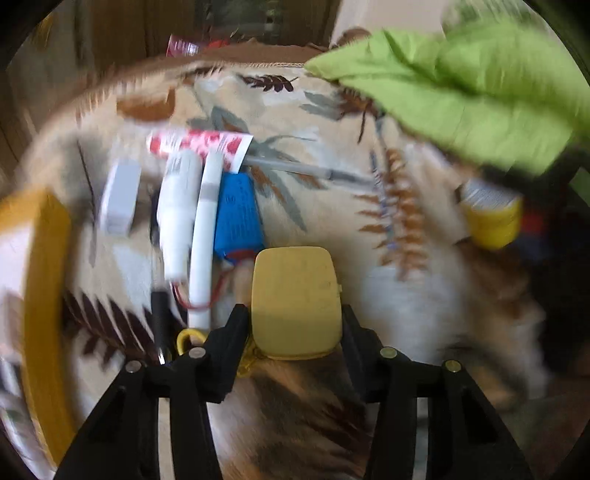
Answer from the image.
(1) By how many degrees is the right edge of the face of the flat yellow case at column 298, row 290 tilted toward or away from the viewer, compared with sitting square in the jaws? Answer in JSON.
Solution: {"direction": "away", "degrees": 9}
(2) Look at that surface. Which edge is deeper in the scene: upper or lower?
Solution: the upper edge
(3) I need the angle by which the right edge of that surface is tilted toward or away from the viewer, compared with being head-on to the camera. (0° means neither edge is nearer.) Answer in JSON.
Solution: {"direction": "away", "degrees": 12}
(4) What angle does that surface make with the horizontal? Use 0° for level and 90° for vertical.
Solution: 8°
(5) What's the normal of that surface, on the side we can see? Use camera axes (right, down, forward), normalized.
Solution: x=0.18, y=-0.59, z=-0.79
